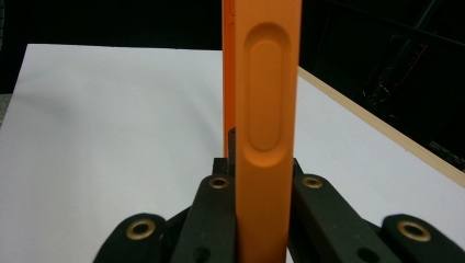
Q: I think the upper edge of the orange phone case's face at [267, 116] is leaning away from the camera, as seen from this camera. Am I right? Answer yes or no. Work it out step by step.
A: Normal (right, down, forward): [-0.03, 0.28, -0.96]
Result: No.
